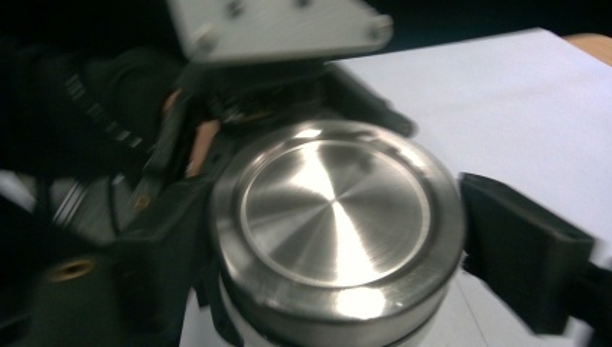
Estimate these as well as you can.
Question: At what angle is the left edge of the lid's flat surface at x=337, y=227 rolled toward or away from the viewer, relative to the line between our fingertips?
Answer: 0 degrees

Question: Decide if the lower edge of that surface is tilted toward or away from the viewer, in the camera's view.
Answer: toward

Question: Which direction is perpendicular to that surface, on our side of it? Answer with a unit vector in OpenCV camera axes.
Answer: [0.00, -0.63, -0.78]

